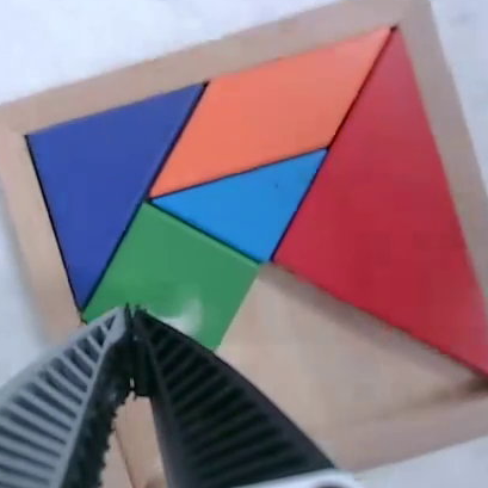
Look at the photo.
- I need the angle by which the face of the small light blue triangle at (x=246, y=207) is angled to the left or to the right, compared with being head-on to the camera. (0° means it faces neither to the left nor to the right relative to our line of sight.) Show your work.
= Normal (right, down, forward): x=0.13, y=0.01, z=-0.99
Result: Right by 8 degrees.
